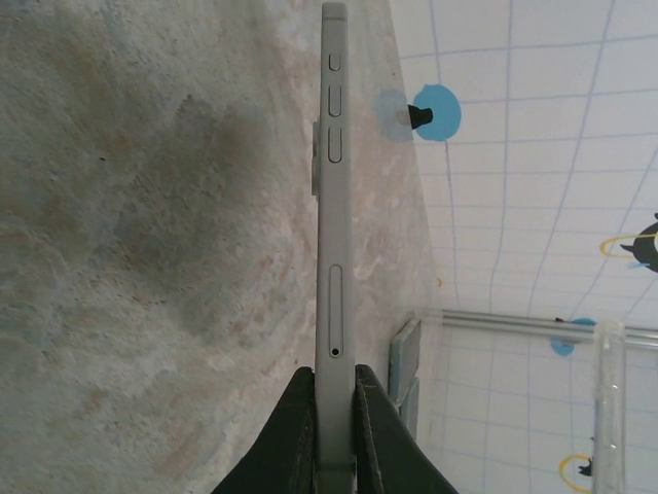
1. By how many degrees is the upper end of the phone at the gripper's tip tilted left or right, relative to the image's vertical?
0°
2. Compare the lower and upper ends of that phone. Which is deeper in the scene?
upper
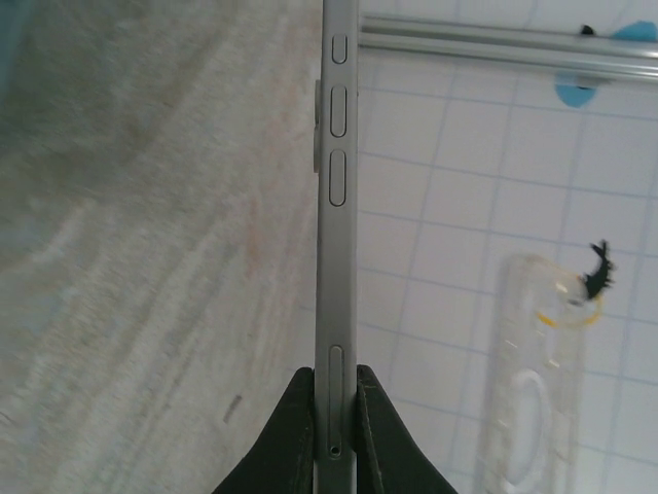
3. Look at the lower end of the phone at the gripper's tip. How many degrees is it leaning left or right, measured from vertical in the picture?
1° left
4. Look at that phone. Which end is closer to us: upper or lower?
lower
